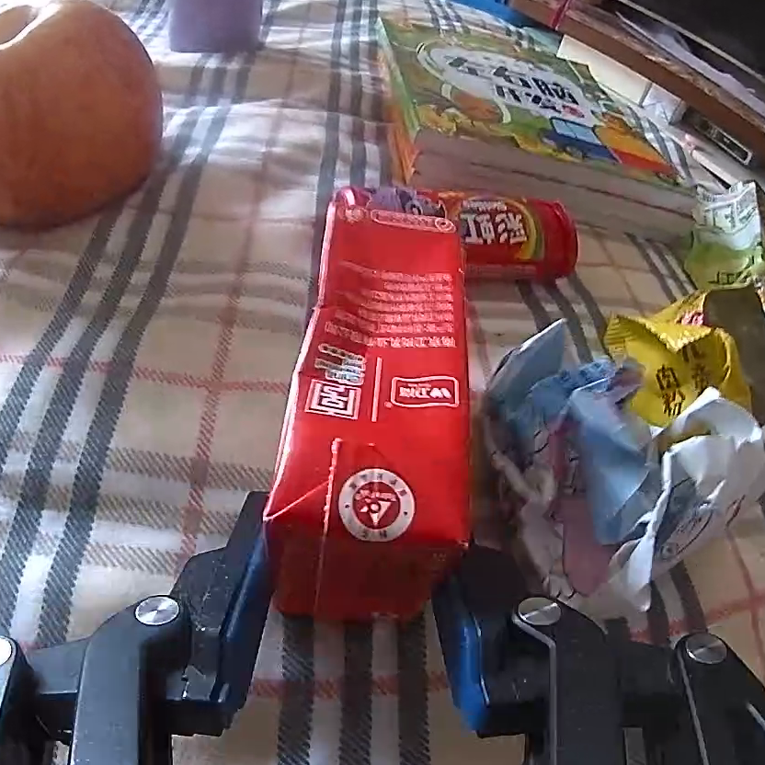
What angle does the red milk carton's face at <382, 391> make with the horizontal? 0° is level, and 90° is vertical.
6°

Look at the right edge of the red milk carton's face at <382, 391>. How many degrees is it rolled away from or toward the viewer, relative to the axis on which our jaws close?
away by 4°

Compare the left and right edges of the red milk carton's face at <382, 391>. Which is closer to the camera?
left

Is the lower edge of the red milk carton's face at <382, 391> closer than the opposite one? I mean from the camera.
yes

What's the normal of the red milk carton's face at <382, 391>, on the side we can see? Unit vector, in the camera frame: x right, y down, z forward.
x=0.13, y=-0.64, z=-0.75

